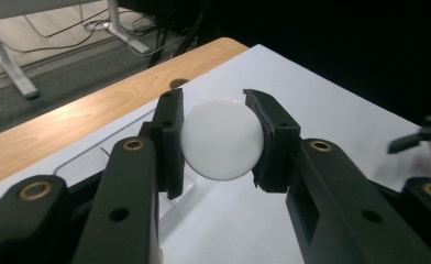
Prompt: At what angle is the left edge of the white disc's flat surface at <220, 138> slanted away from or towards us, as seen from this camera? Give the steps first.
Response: Normal (right, down, forward): x=0.06, y=-0.09, z=-0.99
Result: towards by 5 degrees

